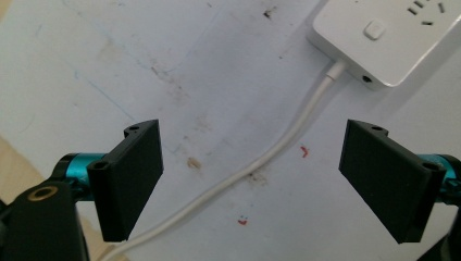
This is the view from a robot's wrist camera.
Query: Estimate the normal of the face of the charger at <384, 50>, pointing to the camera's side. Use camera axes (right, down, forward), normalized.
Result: (-0.16, 0.08, -0.98)
